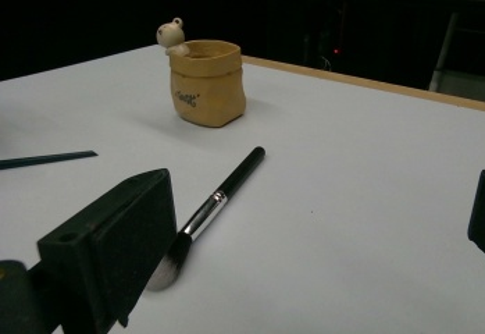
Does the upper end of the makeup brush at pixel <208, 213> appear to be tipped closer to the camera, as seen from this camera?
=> no
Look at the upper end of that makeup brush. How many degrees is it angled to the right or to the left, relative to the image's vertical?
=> to the right by 38 degrees
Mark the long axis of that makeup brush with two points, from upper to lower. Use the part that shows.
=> <260, 147> and <148, 289>
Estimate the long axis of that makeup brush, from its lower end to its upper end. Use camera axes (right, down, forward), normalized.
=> [0.42, -0.52, 0.75]
